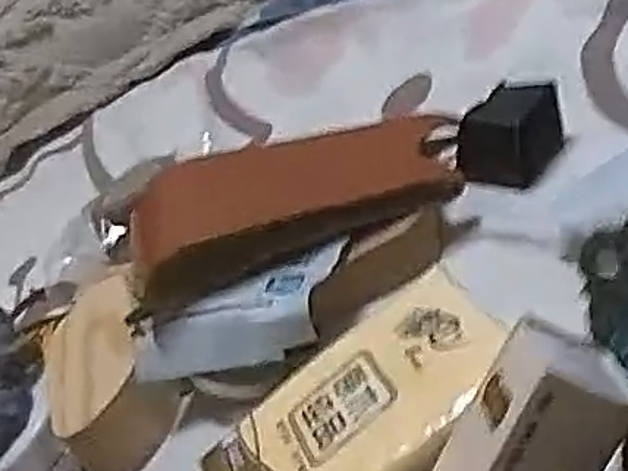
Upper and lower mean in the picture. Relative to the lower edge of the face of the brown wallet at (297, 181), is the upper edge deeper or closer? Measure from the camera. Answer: Deeper
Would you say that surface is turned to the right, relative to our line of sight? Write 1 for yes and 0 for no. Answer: 0
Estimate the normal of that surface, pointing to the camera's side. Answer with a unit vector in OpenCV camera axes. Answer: x=-0.20, y=-0.81, z=-0.55
